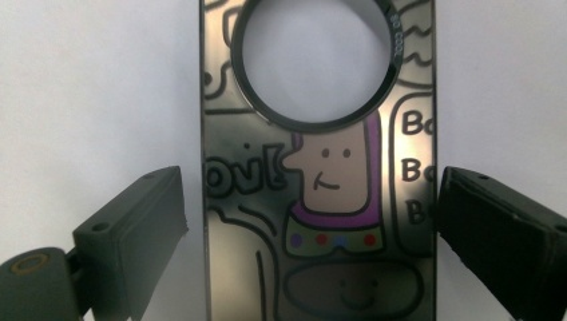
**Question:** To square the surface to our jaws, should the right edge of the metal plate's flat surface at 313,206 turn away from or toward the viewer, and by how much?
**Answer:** Turn it away from the viewer by 6°

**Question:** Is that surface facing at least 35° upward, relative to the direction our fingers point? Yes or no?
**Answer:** No

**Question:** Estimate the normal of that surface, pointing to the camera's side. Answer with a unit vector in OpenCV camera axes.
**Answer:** (-0.10, 0.05, -0.99)

